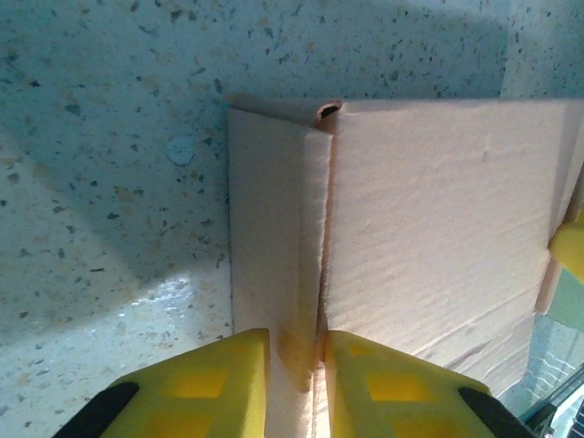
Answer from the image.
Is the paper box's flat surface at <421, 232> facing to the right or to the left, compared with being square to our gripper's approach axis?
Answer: Right
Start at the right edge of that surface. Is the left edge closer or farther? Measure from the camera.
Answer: Closer
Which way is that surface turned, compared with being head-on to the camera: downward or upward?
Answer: Down
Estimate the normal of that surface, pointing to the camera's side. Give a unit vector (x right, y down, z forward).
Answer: [0.55, 0.30, -0.78]
